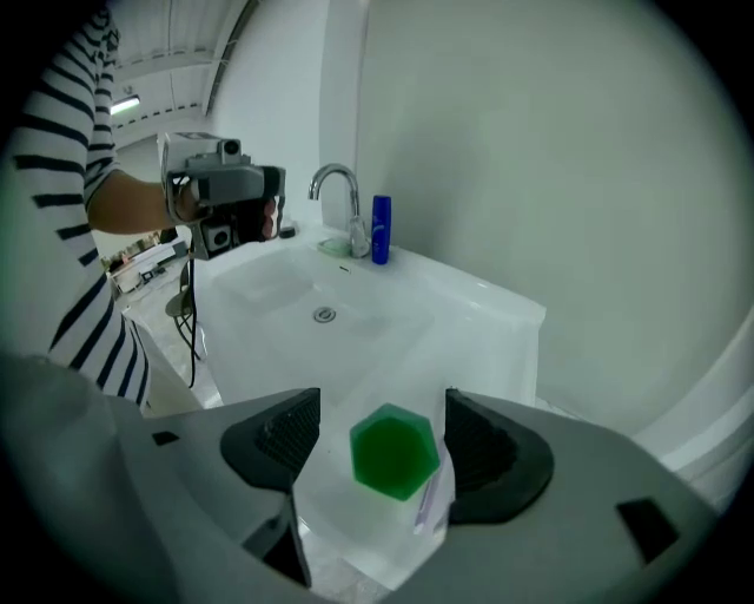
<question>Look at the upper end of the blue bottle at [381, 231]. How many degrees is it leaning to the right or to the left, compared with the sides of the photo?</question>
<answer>Right by 3 degrees.</answer>
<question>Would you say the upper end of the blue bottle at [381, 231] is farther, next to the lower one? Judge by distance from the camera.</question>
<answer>No.</answer>
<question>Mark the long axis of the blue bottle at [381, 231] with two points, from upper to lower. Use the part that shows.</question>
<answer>[382, 196] and [379, 264]</answer>
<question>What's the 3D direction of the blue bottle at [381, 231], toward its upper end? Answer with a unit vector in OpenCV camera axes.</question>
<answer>x=0.04, y=-0.76, z=-0.65</answer>
